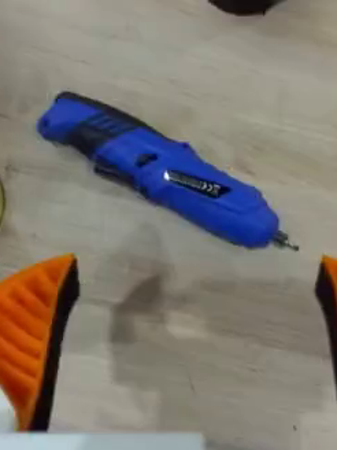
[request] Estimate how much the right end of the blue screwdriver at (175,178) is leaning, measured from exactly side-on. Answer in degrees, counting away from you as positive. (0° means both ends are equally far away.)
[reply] -7
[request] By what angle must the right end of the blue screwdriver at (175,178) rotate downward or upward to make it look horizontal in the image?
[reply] turn it upward by 30 degrees
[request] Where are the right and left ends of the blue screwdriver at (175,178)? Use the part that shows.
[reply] (297,250) and (48,104)
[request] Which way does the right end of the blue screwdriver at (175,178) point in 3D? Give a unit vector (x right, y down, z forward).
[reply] x=0.86, y=0.51, z=-0.09
